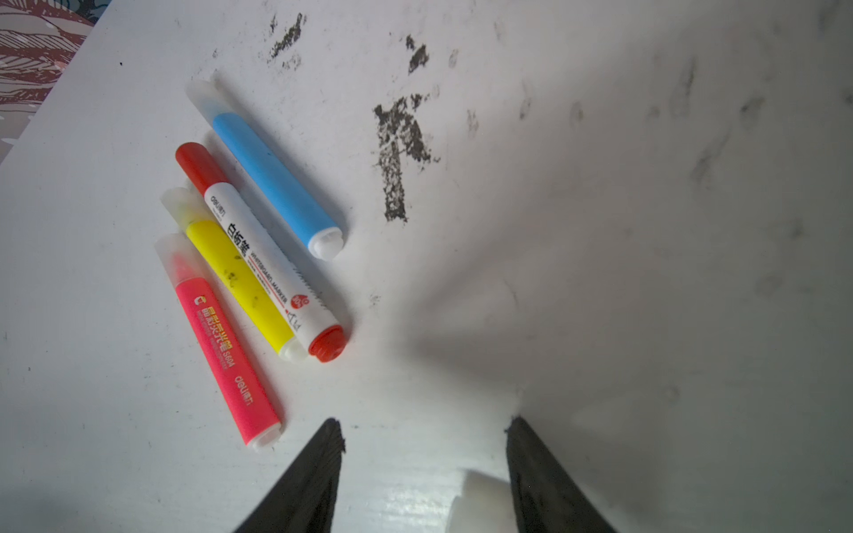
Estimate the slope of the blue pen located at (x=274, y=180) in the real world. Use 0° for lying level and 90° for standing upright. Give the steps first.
Ends: lower (x=336, y=255); upper (x=191, y=81)
Axis, upper to lower (right, down, forward): (0.68, 0.66, -0.34)
Up: (-0.44, 0.00, -0.90)
Result: 0 degrees

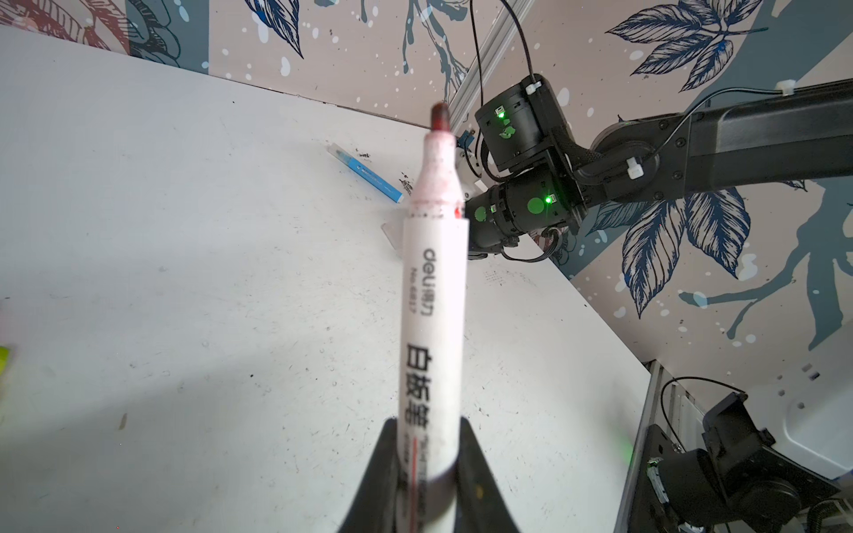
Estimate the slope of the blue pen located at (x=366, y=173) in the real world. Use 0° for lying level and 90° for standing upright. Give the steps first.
Ends: right (x=400, y=200); left (x=329, y=145)
Axis, left to right (right, down, forward): (0.82, 0.57, 0.07)
Up: (0.50, -0.63, -0.59)
Result: 0 degrees

